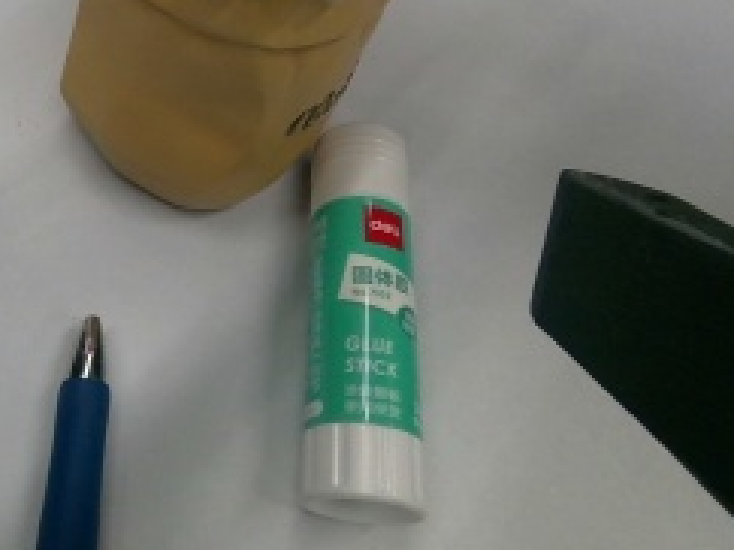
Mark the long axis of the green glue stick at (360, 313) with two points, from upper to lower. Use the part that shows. (355, 125) and (366, 522)
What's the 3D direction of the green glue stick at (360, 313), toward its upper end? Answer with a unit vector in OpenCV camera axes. (-0.01, -0.88, 0.48)
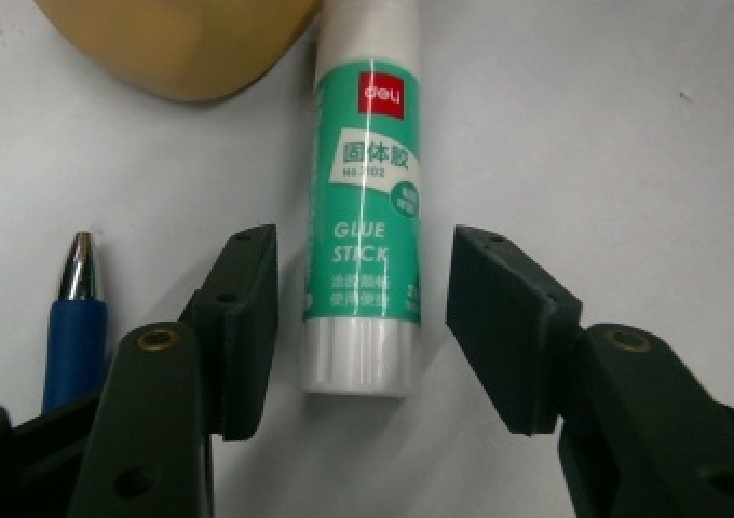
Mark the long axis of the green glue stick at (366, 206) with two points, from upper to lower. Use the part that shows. (367, 0) and (365, 394)
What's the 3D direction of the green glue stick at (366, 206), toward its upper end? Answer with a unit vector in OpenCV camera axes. (0.01, -0.97, 0.24)
